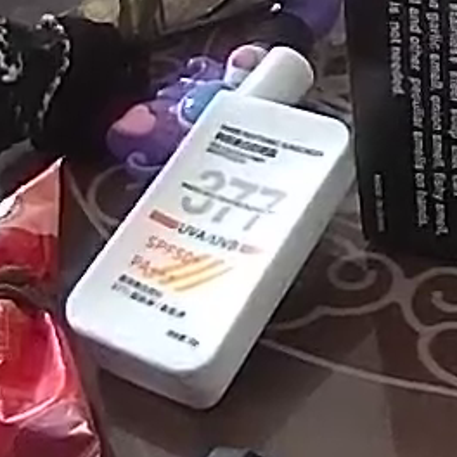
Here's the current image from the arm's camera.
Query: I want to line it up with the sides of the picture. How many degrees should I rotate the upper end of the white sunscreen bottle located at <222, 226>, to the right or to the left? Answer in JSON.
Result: {"turn": "left", "degrees": 33}
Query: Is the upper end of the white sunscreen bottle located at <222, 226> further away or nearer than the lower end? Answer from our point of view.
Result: Further away
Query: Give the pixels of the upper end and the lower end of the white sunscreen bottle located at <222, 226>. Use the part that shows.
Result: <326, 75> and <126, 382>
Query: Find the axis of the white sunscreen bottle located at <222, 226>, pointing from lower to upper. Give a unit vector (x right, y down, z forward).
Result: [0.50, -0.74, 0.45]
